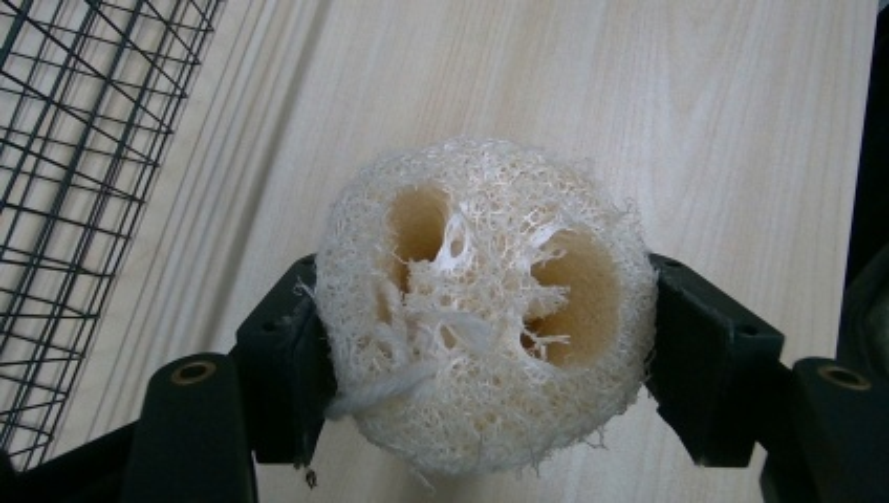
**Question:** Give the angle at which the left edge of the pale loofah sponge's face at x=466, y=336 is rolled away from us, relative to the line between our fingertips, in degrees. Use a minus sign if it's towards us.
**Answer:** -8

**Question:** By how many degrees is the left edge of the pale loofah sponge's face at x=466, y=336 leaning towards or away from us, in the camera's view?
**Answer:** 11 degrees towards

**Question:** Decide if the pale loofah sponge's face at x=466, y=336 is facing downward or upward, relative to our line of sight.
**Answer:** up

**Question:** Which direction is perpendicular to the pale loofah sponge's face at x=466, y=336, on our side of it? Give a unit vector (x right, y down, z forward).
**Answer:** x=0.13, y=-0.32, z=-0.94

